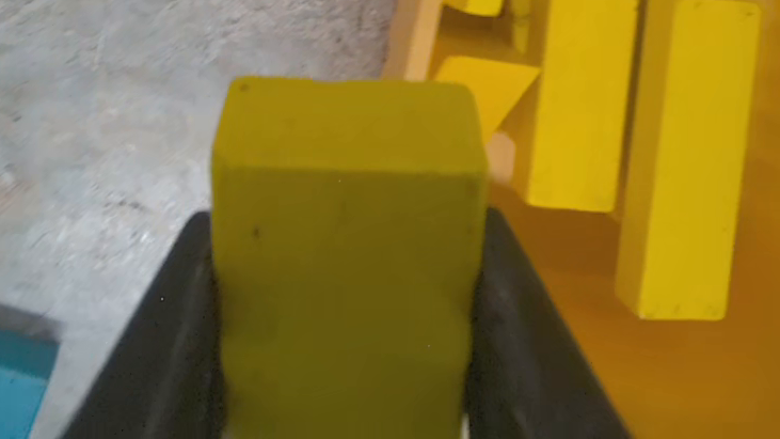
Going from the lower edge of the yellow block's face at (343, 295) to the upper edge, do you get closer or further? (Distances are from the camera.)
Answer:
closer
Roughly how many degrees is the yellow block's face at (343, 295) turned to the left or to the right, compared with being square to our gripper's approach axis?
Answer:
0 deg
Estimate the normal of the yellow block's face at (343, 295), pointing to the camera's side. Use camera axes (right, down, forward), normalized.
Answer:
(0.04, 0.64, -0.77)
